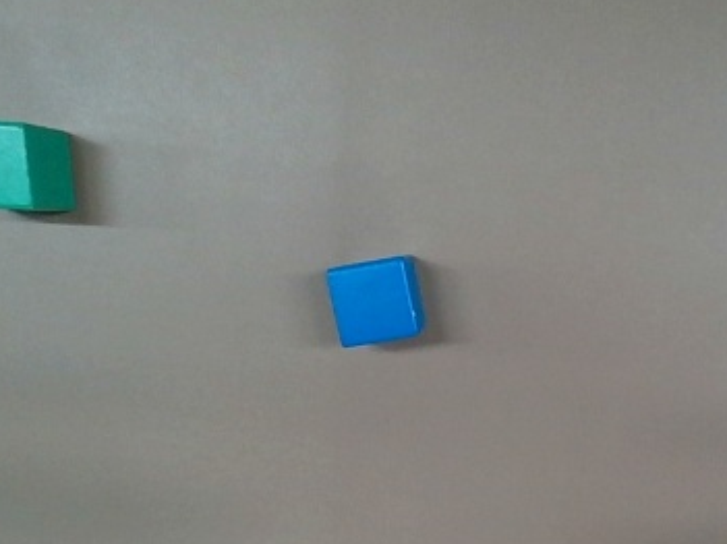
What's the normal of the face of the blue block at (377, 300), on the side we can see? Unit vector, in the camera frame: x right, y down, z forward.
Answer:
x=-0.16, y=0.07, z=-0.98
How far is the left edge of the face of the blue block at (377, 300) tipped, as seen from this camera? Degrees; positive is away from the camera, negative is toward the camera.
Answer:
8
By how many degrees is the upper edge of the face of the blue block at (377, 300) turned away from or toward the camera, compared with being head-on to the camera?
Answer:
6° toward.
